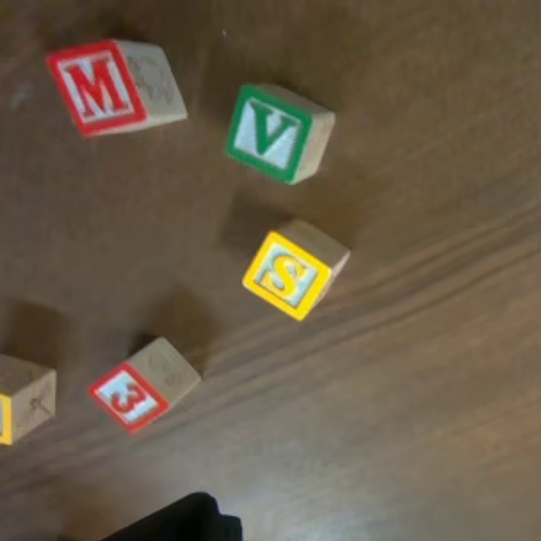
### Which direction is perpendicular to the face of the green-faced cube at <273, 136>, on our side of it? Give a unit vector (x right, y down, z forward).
[-0.39, 0.30, -0.87]

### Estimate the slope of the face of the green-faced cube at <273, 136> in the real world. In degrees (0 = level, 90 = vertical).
1 degree

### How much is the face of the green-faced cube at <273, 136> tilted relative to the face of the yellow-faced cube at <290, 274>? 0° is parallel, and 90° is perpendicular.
1 degree

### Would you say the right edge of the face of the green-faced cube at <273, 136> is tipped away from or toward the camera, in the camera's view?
toward the camera

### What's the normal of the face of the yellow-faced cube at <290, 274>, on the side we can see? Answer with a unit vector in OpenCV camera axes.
[-0.38, 0.31, -0.87]

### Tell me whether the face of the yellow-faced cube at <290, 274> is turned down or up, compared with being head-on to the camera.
down

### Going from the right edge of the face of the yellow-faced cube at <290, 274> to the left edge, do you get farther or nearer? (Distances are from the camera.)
farther

